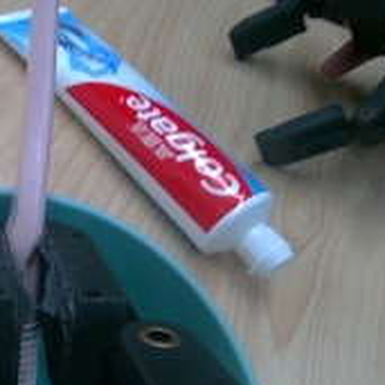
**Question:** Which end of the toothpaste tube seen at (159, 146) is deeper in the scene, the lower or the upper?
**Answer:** upper

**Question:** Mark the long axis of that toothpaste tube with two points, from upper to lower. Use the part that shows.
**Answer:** (45, 28) and (276, 268)

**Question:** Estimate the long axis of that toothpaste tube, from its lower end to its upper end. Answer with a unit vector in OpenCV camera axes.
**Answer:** [-0.62, -0.70, 0.34]

